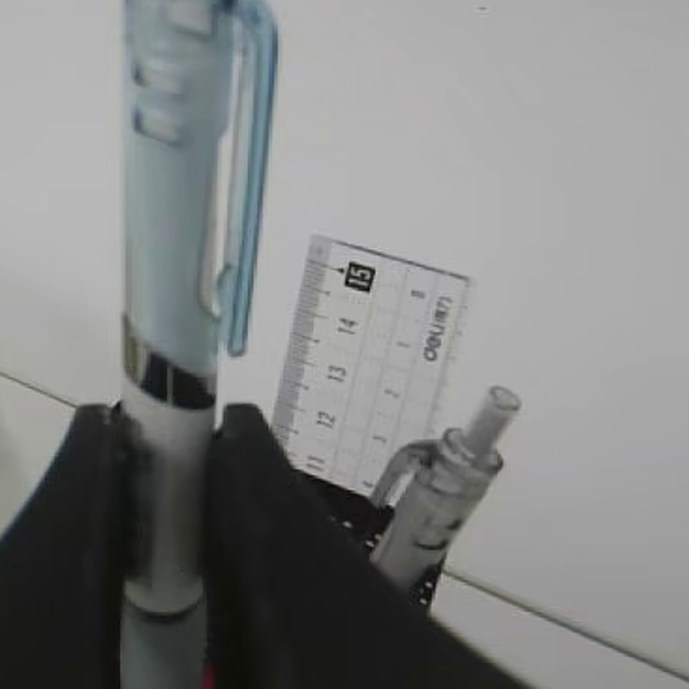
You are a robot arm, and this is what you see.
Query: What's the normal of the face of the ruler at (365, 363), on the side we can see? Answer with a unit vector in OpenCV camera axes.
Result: (-0.31, 0.37, -0.88)
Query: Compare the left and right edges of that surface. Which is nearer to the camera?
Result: the right edge
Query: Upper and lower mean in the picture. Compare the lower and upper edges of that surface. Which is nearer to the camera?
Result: the upper edge
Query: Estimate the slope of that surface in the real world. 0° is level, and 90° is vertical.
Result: 73 degrees
